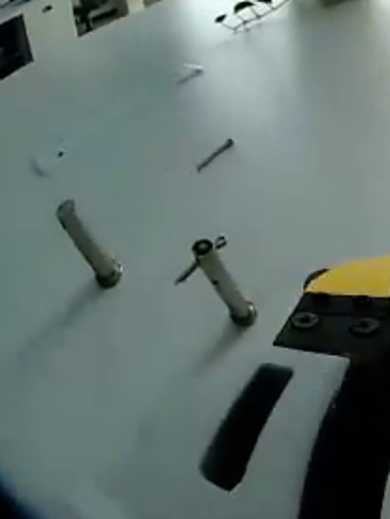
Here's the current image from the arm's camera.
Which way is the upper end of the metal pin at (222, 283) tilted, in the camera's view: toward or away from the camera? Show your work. Ends: upper (197, 241); lower (250, 323)
Axis, lower to upper (right, down, forward): [-0.38, -0.63, -0.67]
Result: toward
